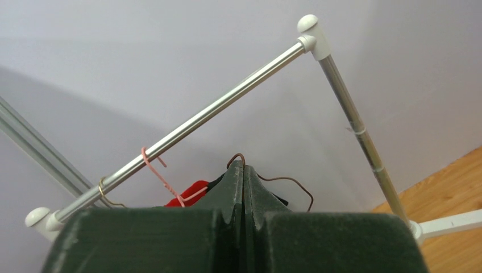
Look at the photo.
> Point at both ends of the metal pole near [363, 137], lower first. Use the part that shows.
[406, 227] and [323, 57]
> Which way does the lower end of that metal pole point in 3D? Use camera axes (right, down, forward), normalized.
[0.57, 0.71, 0.42]
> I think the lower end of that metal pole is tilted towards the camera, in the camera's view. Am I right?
No
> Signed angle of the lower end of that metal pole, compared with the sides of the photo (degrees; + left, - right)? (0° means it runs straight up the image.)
-26
